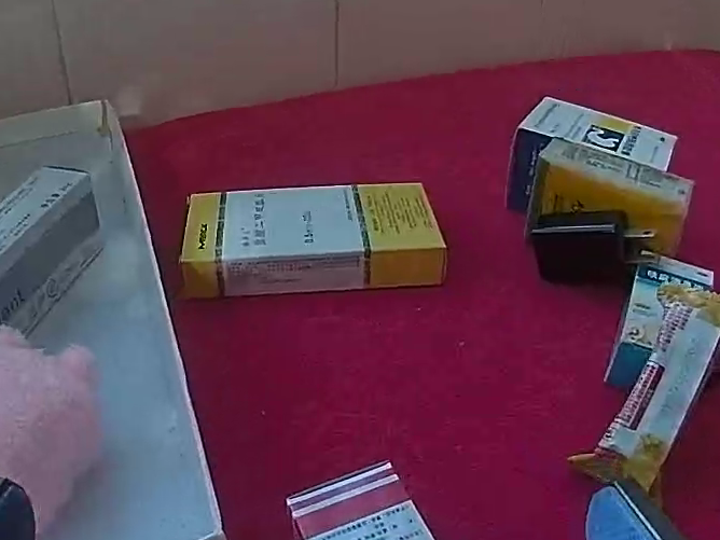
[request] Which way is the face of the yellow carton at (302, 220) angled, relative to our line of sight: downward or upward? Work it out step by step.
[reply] Normal (right, down, forward): (0.03, -0.78, -0.63)
Result: upward
